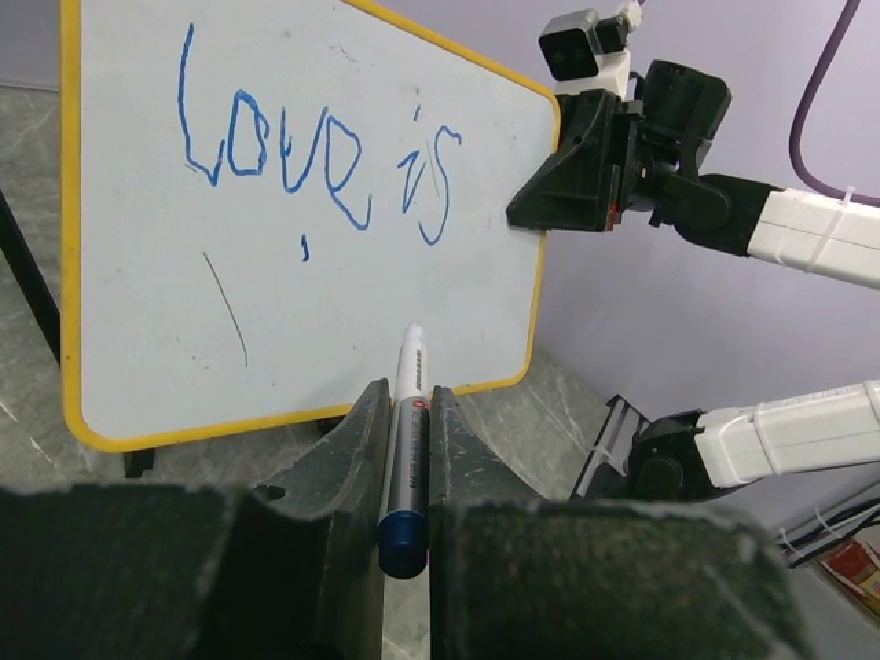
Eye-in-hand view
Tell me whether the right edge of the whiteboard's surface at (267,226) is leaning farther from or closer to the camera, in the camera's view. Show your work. Normal (right, down, forward): (0.70, 0.15, -0.70)
Result: Farther from the camera.
